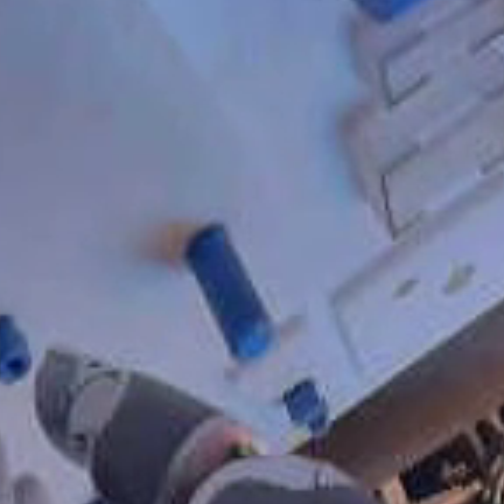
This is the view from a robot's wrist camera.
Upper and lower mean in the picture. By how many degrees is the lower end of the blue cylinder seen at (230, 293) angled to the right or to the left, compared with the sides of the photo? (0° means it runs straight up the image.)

Right by 27°

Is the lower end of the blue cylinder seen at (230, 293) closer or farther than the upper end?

Closer

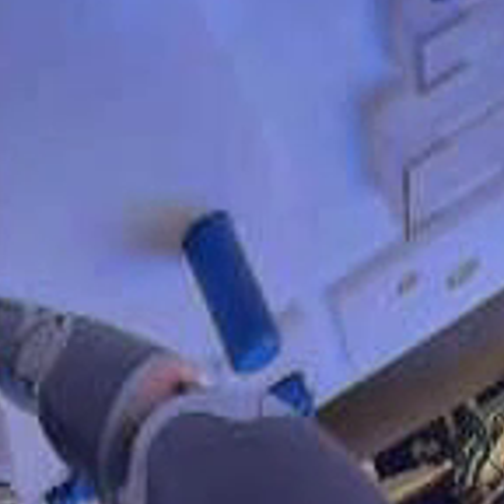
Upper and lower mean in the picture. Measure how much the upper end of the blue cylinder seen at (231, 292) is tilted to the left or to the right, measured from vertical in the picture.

Left by 23°

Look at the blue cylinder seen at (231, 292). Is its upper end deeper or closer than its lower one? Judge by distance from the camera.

Deeper

